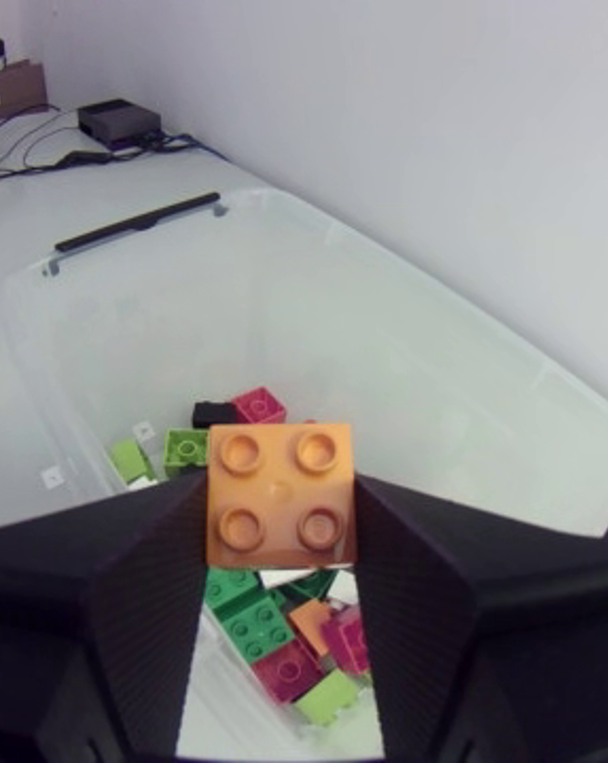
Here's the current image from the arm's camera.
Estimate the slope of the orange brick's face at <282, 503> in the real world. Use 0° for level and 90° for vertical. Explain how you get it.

Normal (right, down, forward): [0.01, -0.34, -0.94]
Up: [0.08, -0.69, -0.72]
Result: 24 degrees

